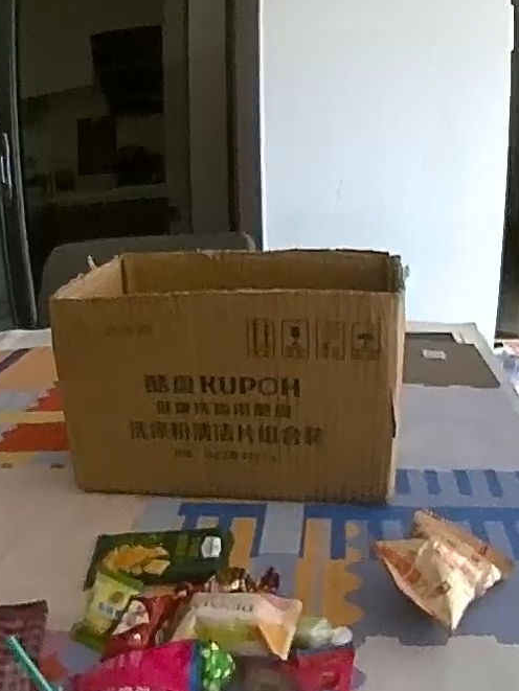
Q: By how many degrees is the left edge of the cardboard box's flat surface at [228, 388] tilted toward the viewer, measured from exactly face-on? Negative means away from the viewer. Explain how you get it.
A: Normal (right, down, forward): [-0.17, 0.34, -0.93]
Result: -13
